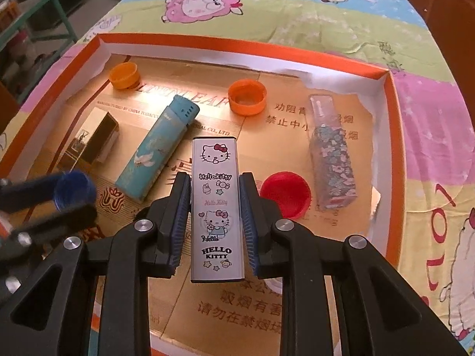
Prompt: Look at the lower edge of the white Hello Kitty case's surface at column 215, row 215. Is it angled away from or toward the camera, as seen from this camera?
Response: toward

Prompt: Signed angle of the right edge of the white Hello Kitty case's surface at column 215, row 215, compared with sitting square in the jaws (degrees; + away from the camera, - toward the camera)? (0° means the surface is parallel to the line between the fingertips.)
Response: -4

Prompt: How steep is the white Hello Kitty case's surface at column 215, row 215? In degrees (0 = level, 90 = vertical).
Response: 5°

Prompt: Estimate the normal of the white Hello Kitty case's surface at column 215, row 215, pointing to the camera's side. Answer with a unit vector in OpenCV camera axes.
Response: [0.00, -0.33, -0.94]

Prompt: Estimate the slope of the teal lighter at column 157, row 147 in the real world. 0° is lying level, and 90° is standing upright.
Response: 5°

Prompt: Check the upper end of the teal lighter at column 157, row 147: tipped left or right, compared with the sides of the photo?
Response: right

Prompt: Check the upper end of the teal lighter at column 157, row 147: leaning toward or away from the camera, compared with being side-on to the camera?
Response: away

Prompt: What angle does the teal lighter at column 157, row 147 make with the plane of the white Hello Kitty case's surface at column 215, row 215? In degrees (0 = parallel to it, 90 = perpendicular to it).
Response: 2°

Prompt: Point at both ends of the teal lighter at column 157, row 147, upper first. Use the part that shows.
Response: column 189, row 99 and column 126, row 195

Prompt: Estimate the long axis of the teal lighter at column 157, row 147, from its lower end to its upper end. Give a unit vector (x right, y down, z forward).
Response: [0.43, -0.86, 0.27]

